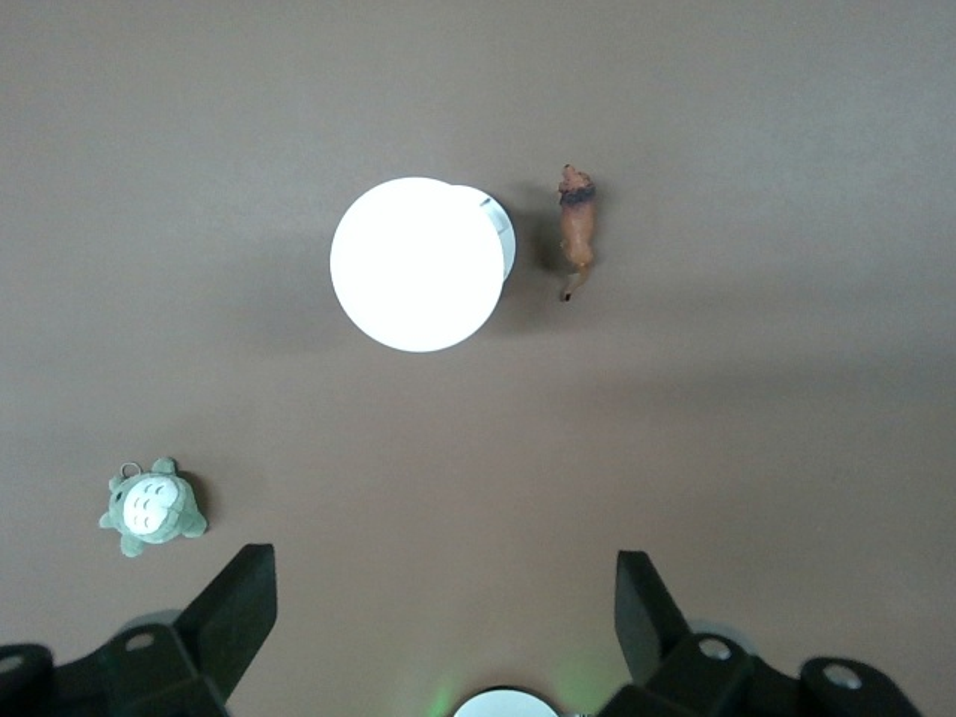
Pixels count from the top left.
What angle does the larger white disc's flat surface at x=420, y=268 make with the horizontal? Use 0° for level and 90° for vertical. 13°.
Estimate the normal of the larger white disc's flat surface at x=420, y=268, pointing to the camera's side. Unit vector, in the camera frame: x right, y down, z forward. x=0.14, y=0.09, z=-0.99
